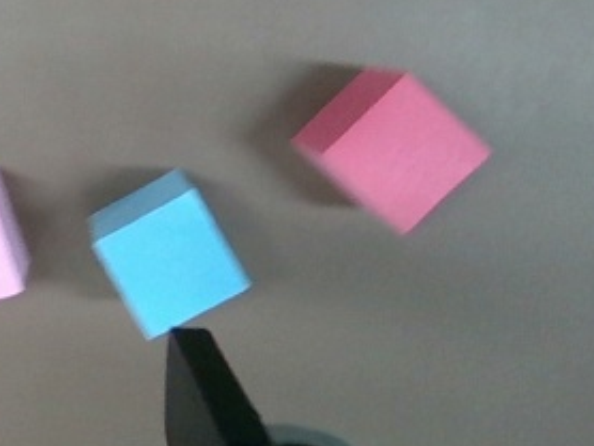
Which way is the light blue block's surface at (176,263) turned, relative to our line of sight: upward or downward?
Down

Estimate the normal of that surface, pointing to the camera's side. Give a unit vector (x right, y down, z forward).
[0.26, 0.22, -0.94]

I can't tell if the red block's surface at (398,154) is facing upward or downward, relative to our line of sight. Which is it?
Down

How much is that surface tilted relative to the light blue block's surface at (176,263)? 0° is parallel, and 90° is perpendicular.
1 degree

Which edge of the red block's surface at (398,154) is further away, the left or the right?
Right

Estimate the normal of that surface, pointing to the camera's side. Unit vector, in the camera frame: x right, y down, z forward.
[0.25, 0.23, -0.94]

